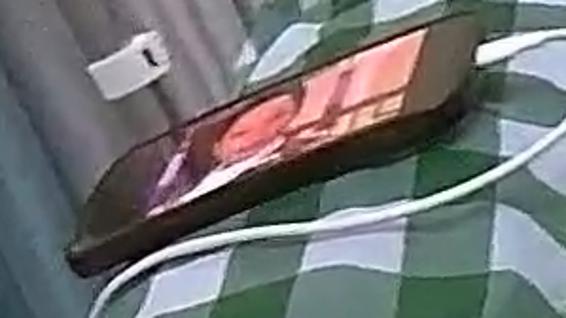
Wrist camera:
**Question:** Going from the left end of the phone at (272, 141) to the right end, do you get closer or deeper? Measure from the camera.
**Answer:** closer

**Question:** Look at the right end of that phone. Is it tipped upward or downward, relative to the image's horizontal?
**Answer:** up

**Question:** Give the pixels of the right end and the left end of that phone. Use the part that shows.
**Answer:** (491, 56) and (61, 240)

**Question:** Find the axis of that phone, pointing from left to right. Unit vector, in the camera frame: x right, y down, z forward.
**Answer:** x=0.88, y=-0.32, z=-0.35

